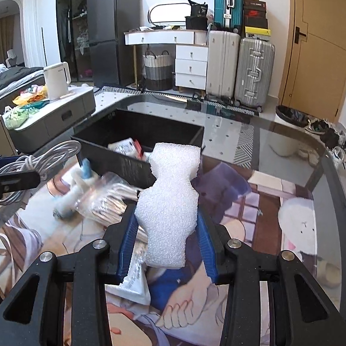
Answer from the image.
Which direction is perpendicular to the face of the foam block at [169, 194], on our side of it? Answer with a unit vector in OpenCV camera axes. x=0.02, y=-0.58, z=-0.82
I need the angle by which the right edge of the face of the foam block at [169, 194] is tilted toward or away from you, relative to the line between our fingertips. 1° toward
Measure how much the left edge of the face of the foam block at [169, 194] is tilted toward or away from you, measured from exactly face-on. 0°
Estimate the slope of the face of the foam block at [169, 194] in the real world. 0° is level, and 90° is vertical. 12°
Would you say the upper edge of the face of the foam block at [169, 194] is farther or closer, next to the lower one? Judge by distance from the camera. farther
